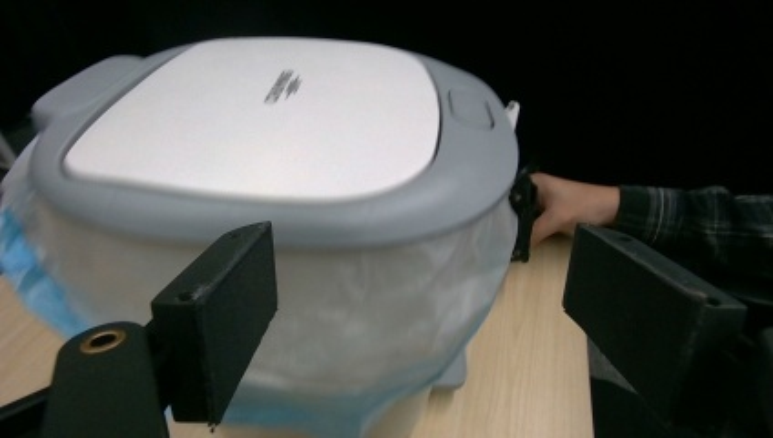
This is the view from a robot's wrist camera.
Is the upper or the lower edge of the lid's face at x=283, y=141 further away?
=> The upper edge.
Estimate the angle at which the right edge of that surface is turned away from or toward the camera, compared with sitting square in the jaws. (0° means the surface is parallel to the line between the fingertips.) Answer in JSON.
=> {"direction": "away", "degrees": 3}
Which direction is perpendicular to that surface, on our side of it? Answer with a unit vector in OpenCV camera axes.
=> (0.05, -0.72, -0.69)
